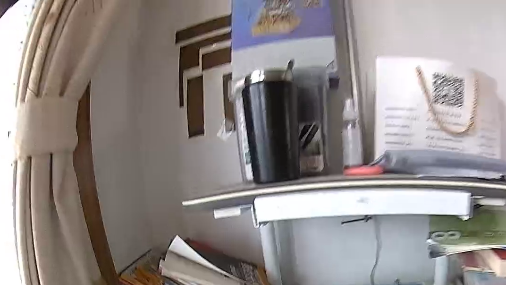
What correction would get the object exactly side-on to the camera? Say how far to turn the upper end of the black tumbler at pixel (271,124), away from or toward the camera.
Turn it toward the camera by 8°

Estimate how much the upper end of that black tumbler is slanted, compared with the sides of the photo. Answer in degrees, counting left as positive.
5

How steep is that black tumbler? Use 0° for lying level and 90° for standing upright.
89°

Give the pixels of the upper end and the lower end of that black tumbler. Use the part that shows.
(267,69) and (277,181)

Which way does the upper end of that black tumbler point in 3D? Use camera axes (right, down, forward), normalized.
[-0.12, -0.99, 0.08]

